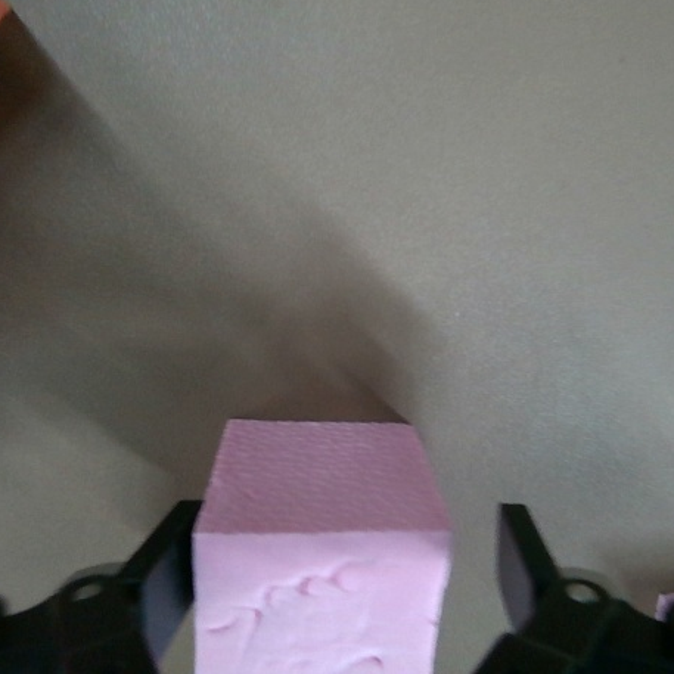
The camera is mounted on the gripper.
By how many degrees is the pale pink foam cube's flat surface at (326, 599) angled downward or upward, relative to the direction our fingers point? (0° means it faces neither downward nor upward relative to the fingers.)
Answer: 9° down
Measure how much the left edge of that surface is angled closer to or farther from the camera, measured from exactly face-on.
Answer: 4° closer
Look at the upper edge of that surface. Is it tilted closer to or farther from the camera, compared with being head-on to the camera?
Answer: closer
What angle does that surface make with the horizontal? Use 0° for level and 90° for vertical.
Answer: 2°
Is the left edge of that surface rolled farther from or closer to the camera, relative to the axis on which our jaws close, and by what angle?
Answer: 8° closer
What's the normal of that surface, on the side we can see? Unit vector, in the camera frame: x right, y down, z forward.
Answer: (0.05, 0.26, -0.96)
